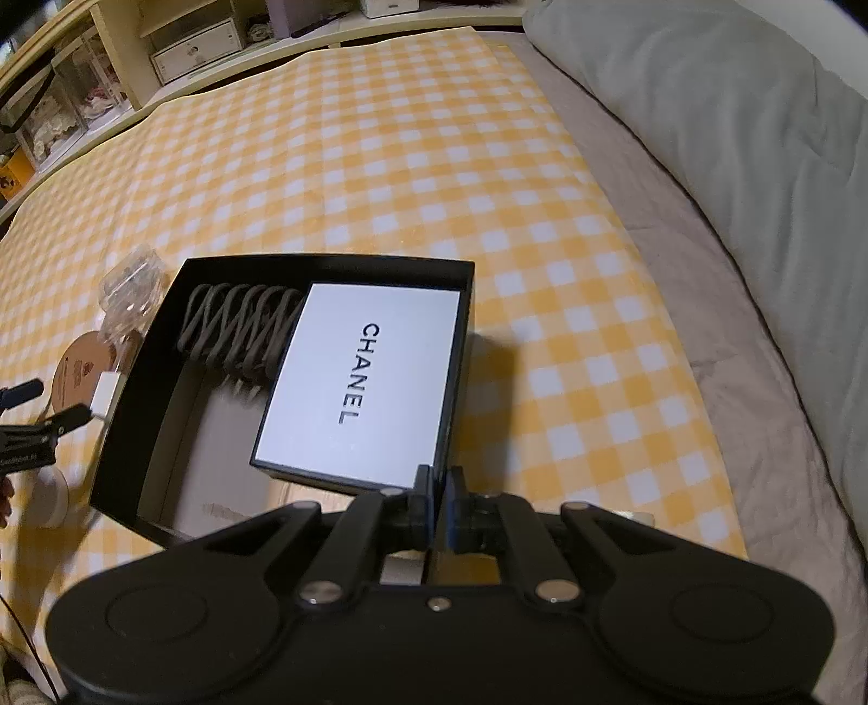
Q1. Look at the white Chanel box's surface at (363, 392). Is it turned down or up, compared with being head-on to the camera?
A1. up

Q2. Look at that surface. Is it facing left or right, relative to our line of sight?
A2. left

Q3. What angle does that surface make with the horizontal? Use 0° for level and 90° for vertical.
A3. 3 degrees

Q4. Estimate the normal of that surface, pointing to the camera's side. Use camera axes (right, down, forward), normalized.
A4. x=-0.08, y=-0.49, z=-0.87

